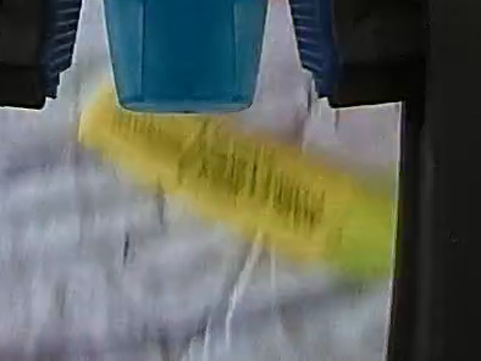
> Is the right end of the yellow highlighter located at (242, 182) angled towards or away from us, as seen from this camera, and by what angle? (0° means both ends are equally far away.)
7 deg towards
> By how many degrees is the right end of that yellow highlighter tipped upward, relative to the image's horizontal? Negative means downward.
-22
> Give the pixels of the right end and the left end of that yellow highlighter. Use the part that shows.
(407, 240) and (84, 107)
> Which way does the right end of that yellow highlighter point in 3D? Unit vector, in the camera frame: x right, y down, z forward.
x=0.89, y=0.43, z=-0.12
